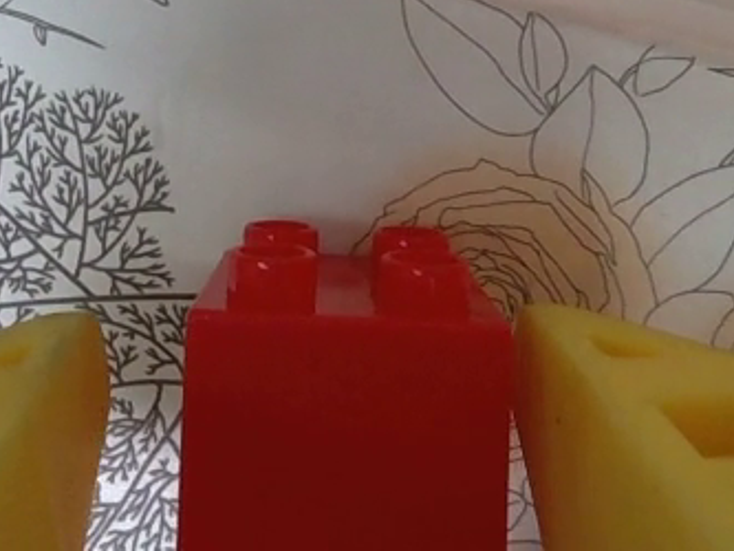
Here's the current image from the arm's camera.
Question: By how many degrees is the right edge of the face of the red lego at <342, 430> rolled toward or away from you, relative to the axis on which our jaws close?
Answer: 0 degrees.

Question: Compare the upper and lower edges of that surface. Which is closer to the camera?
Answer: Upper.

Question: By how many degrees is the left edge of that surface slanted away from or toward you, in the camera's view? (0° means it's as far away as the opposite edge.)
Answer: Toward by 2 degrees.

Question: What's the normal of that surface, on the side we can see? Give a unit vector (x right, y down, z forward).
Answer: x=0.07, y=0.23, z=-0.97

